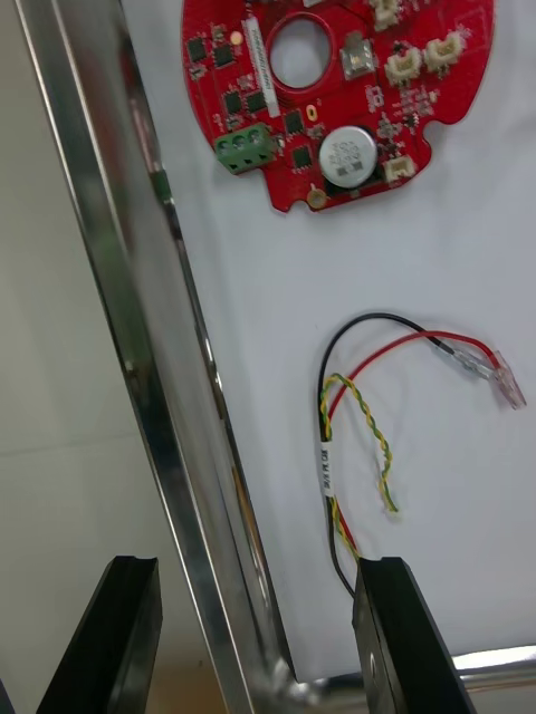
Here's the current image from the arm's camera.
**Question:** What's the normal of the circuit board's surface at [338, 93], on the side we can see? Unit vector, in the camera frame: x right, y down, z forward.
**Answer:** x=-0.22, y=0.32, z=-0.92

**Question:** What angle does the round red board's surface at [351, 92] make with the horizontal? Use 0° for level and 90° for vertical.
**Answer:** 10°.

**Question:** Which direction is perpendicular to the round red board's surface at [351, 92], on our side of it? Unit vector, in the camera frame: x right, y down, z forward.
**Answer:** x=-0.22, y=0.32, z=-0.92

